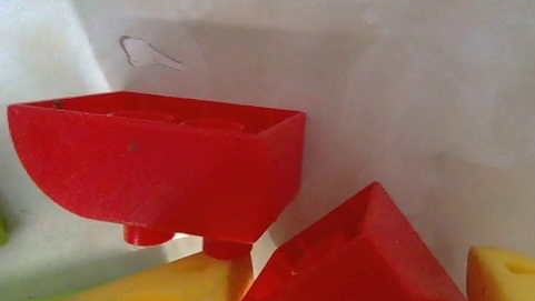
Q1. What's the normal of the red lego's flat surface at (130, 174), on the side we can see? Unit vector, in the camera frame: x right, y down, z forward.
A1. [-0.32, 0.28, -0.91]

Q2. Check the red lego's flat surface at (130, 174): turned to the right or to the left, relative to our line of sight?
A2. Left

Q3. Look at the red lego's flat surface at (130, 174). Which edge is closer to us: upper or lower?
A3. Upper

